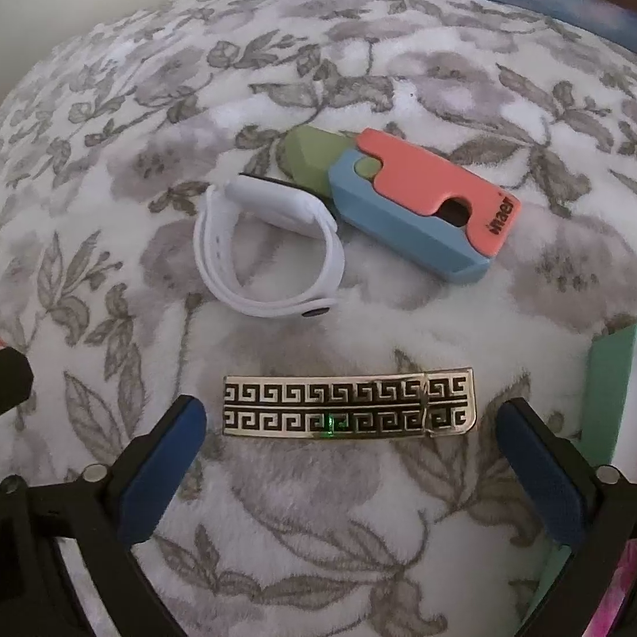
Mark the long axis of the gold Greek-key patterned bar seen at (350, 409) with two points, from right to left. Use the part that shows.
(478, 405) and (222, 403)
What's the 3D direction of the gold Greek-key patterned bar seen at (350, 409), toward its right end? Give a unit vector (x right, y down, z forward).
x=0.97, y=-0.04, z=-0.25
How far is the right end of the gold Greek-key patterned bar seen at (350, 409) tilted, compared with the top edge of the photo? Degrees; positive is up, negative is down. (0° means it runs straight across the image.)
0
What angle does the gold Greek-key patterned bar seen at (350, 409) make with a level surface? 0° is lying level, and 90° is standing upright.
4 degrees
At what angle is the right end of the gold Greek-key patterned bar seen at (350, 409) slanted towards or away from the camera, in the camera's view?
11 degrees towards the camera
